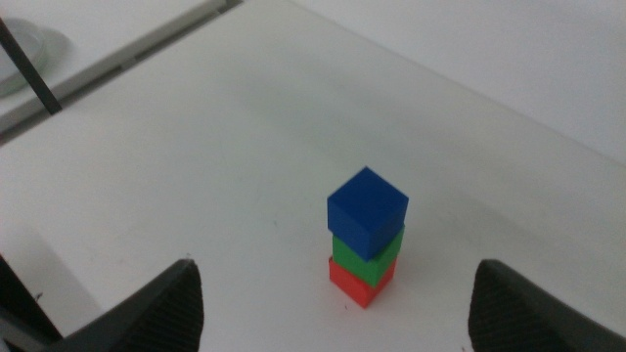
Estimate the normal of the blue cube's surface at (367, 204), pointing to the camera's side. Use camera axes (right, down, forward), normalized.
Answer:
[-0.04, -0.58, -0.82]
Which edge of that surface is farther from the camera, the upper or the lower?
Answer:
Upper
